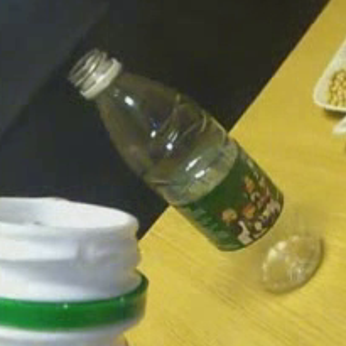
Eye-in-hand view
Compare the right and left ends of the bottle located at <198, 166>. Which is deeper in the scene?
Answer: the right end
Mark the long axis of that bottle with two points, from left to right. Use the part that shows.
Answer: <79, 59> and <307, 280>
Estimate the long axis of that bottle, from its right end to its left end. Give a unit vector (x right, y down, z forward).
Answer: (-0.64, -0.68, -0.35)
